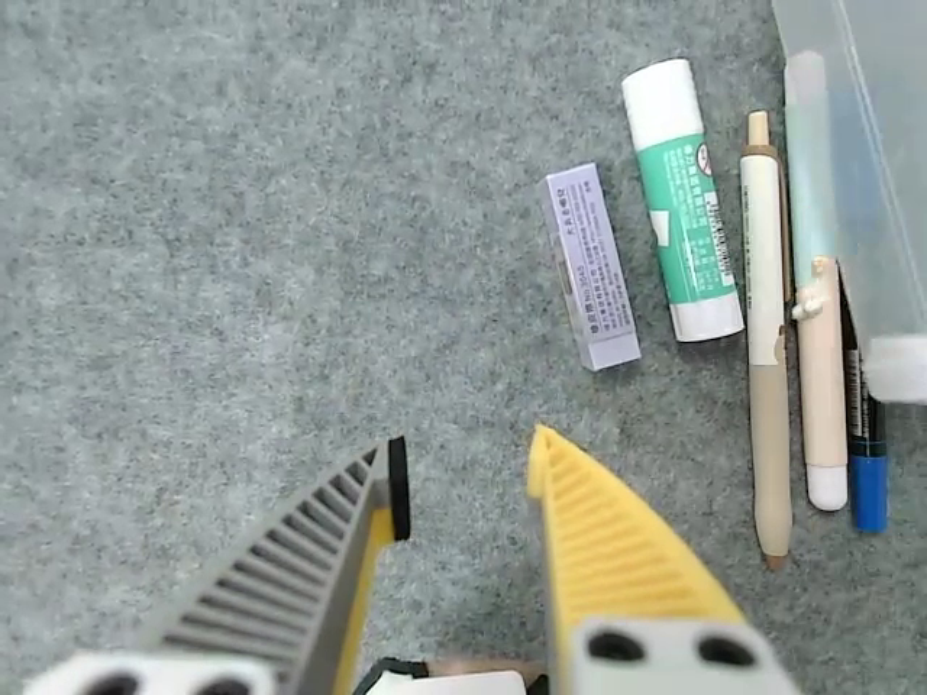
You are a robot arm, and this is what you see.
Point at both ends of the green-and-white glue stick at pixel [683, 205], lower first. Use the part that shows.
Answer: [709, 340] and [655, 64]
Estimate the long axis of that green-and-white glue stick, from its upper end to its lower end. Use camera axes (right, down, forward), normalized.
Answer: (0.22, 0.97, 0.09)
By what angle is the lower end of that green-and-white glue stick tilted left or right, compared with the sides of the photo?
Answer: 11 deg right
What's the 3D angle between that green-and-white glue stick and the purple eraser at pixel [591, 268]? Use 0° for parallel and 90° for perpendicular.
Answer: 4 deg
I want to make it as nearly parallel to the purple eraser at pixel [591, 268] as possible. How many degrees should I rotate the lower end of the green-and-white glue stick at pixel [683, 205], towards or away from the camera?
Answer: turn it 3 deg away from the camera
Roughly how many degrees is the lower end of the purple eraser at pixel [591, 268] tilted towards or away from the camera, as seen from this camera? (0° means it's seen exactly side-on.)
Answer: 3 deg away from the camera
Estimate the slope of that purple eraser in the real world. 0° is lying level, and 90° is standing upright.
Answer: 0 deg
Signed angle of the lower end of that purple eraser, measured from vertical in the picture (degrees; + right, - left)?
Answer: 15
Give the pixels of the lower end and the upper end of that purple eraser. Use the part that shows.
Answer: [617, 366] and [565, 169]
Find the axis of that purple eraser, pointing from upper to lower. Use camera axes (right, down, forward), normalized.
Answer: (0.28, 0.95, 0.11)
